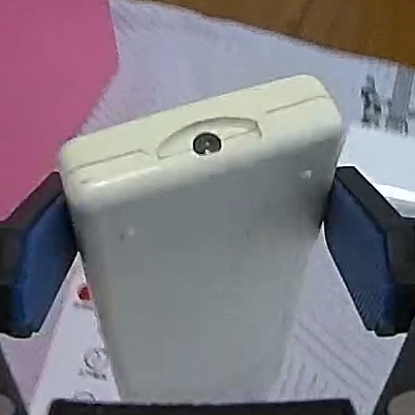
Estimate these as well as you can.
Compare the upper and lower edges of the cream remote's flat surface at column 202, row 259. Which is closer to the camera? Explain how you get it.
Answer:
Normal (right, down, forward): [0.28, 0.70, -0.66]
Result: the upper edge
